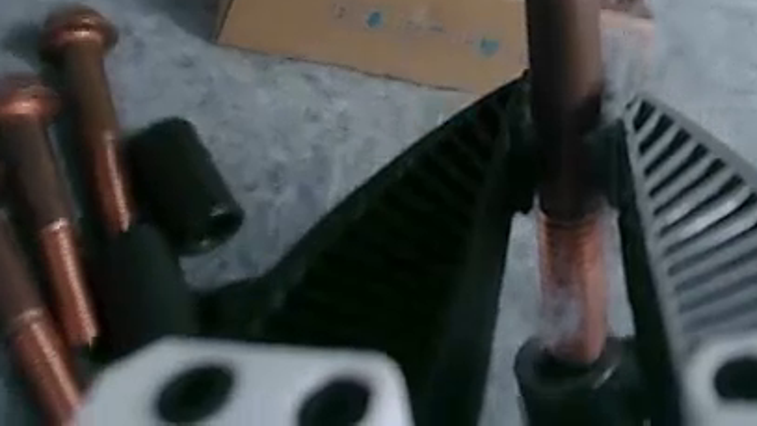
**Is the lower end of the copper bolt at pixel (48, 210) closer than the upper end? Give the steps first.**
Ends: lower (83, 347); upper (15, 75)
Axis, upper to lower (right, down, forward): x=0.41, y=0.83, z=-0.38
Result: Yes

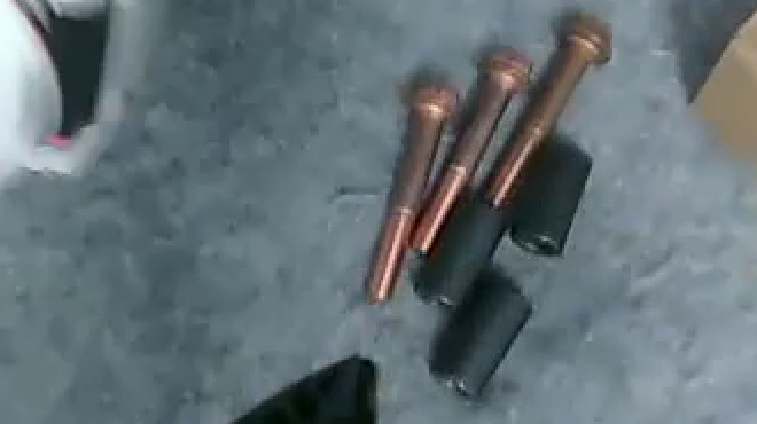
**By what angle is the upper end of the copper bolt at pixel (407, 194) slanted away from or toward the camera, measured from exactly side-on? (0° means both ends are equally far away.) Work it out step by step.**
Ends: upper (438, 83); lower (376, 304)
Axis, lower to upper (right, down, forward): x=0.27, y=-0.94, z=0.23
Result: Away by 15 deg

